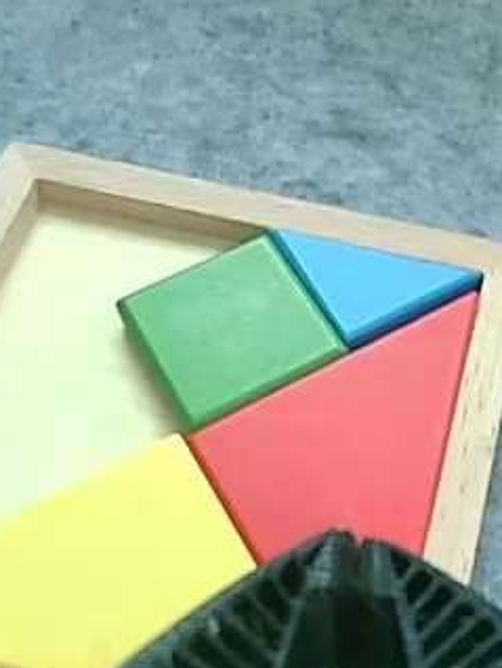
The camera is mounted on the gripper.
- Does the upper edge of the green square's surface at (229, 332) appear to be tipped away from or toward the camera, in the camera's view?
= away
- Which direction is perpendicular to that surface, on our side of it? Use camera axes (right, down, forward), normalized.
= x=-0.08, y=-0.55, z=-0.83
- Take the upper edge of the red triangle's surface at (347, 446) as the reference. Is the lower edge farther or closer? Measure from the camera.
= closer
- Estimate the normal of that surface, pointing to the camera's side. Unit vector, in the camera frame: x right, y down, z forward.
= x=-0.07, y=-0.54, z=-0.84
